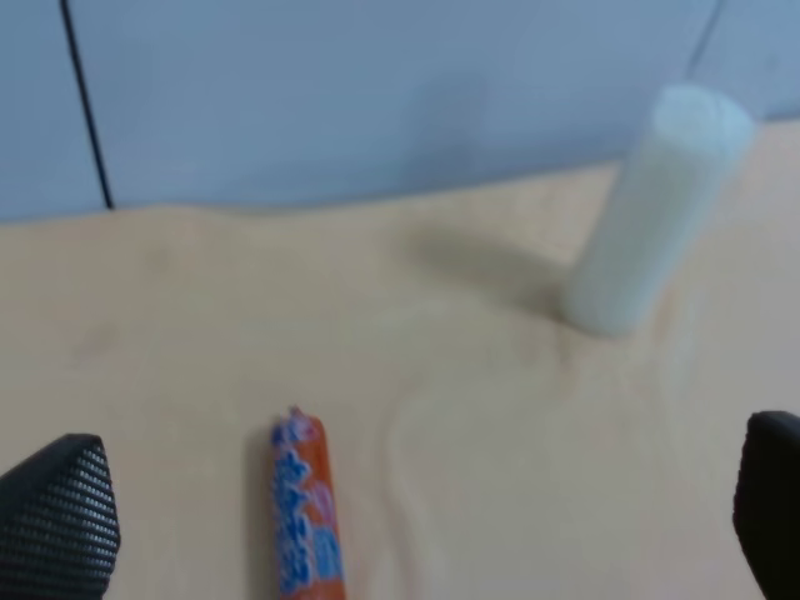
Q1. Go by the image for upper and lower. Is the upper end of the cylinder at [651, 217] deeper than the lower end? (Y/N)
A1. N

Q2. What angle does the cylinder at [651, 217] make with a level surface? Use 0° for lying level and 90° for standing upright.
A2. 89 degrees

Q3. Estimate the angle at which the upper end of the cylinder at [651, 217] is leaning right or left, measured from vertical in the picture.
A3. 29 degrees right

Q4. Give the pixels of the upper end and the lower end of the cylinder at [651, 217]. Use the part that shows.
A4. [720, 94] and [587, 331]

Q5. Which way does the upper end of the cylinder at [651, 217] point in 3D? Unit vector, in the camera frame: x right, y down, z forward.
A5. (0.13, -0.61, -0.78)

